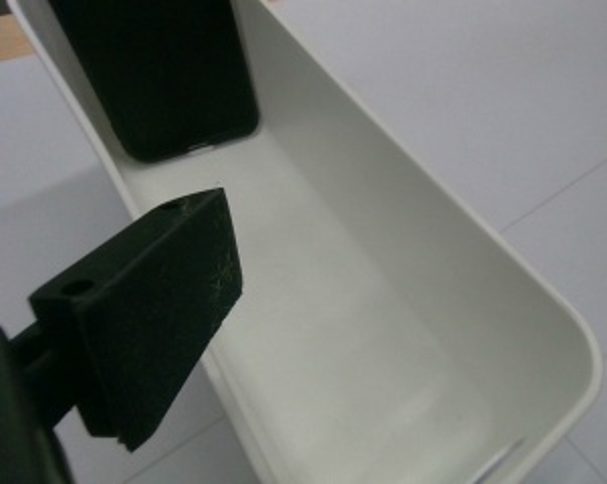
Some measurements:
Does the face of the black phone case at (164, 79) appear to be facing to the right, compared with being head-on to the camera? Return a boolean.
True
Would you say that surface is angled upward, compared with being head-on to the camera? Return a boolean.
False
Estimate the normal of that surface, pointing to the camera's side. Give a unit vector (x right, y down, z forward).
[0.40, 0.58, -0.71]
